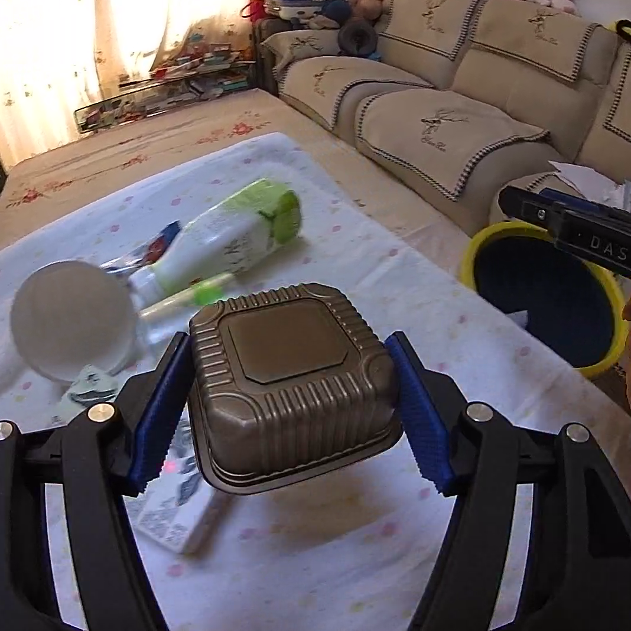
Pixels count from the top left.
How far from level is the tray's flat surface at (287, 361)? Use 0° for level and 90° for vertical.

13 deg

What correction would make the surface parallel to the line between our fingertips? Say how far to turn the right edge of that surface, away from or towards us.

turn it away from us by 1 deg

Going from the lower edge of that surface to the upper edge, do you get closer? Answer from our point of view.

no

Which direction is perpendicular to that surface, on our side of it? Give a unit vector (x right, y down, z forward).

x=0.04, y=-0.76, z=-0.65

